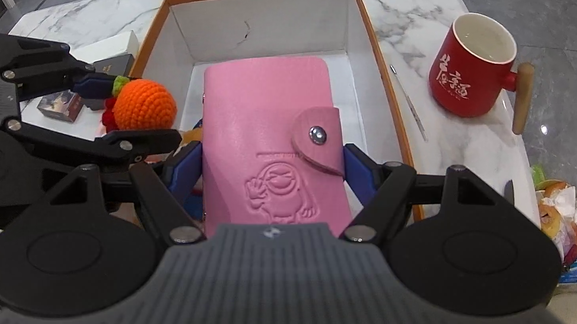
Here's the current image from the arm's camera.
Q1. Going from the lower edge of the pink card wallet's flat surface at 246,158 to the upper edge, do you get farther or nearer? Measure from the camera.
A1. farther

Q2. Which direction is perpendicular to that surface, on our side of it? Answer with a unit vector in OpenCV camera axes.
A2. [0.00, -0.27, -0.96]

